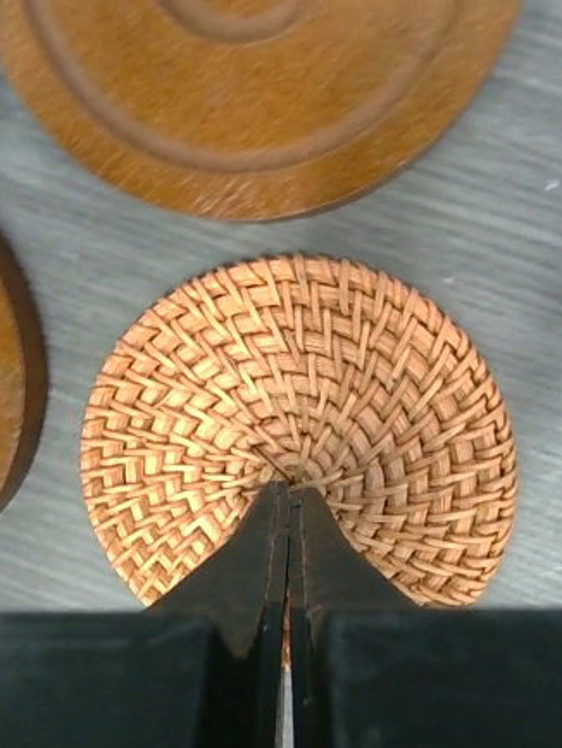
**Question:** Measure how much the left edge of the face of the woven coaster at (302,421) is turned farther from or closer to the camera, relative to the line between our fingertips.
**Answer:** Farther by 8°.

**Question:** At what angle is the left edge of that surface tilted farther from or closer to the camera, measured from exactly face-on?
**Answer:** Farther by 8°.

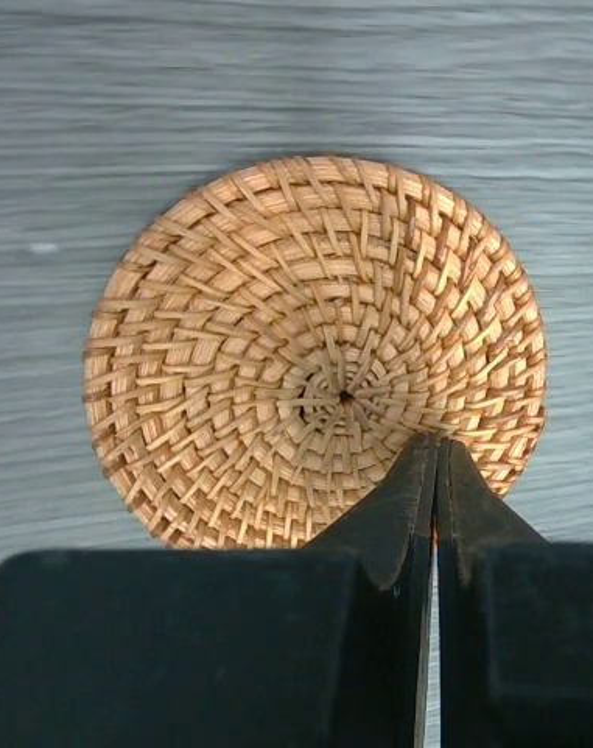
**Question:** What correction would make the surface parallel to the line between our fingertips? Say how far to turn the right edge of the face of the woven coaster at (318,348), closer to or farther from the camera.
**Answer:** Turn it closer to the camera by 12°.

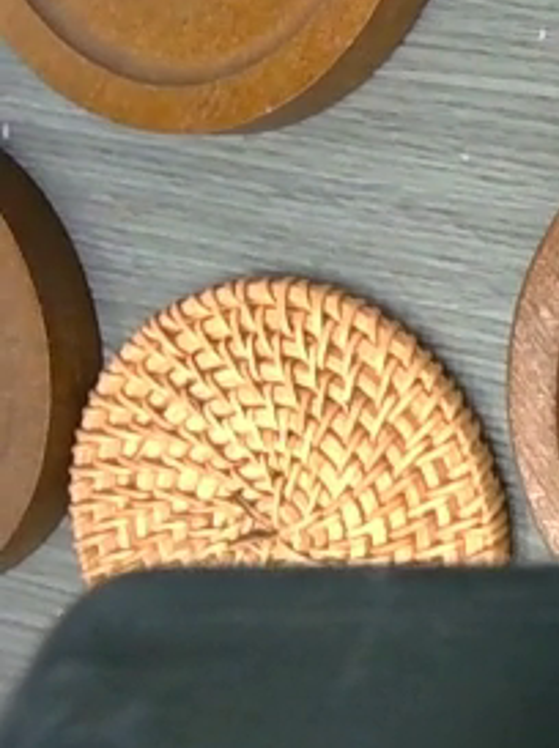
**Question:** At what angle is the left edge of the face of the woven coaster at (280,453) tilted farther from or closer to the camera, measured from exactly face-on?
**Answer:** Farther by 42°.

